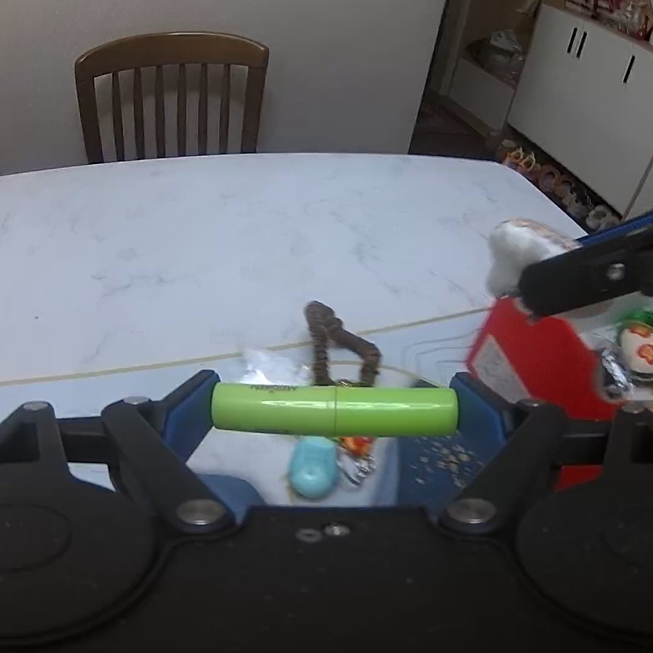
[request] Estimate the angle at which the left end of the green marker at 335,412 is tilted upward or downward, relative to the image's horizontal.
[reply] 1° upward
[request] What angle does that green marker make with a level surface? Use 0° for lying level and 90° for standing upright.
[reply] 9°
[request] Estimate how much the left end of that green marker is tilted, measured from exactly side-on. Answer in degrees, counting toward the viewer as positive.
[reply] -1
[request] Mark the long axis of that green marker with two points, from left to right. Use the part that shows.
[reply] 210,407 and 459,410
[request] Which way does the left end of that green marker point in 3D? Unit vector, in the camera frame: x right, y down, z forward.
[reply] [-1.00, -0.01, 0.03]
